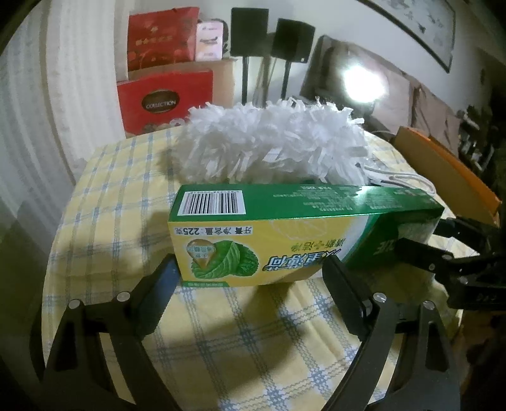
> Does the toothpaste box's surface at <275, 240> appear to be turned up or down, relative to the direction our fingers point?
down
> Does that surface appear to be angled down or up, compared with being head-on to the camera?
down
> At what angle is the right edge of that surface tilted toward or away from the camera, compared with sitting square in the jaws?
6° away from the camera
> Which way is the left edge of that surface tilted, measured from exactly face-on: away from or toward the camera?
toward the camera
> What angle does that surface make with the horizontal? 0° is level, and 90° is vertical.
77°
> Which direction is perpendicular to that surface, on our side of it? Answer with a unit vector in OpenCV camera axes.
x=0.12, y=0.55, z=-0.83
